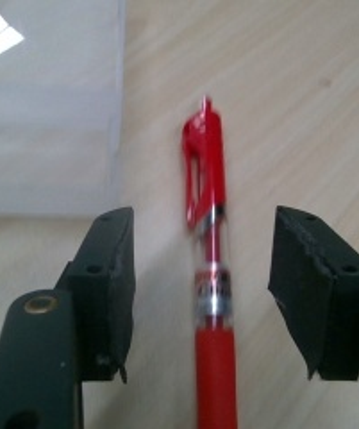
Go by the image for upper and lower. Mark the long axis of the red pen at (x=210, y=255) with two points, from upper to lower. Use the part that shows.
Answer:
(x=201, y=97) and (x=220, y=428)
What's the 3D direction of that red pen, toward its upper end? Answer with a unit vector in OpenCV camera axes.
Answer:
(-0.02, -0.88, 0.47)
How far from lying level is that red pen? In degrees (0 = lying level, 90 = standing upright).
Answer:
1 deg
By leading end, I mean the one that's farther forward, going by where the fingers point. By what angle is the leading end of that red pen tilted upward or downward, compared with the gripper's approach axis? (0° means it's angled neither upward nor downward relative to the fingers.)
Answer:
upward by 45 deg
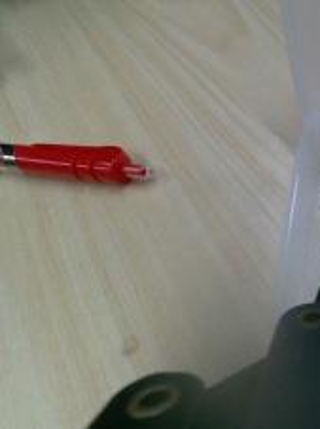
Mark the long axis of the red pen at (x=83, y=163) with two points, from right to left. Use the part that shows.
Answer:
(x=150, y=171) and (x=0, y=154)
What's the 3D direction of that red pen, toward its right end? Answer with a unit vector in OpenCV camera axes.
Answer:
(0.82, 0.10, -0.56)
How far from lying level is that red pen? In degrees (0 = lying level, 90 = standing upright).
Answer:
3 deg
